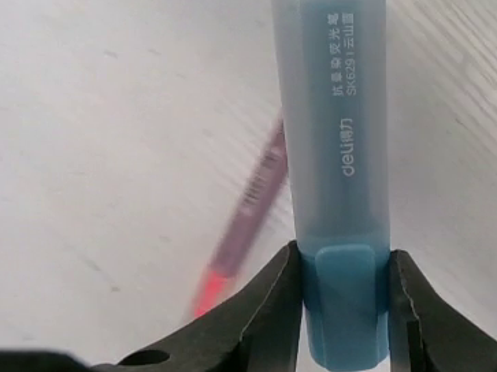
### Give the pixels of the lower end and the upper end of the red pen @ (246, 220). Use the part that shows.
(198, 320) and (293, 124)

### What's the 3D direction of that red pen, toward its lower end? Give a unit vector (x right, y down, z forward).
[-0.40, 0.86, 0.32]

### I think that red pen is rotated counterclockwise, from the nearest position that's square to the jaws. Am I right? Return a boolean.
false

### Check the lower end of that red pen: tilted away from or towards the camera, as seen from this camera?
away

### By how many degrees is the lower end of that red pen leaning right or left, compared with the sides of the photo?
left by 26°

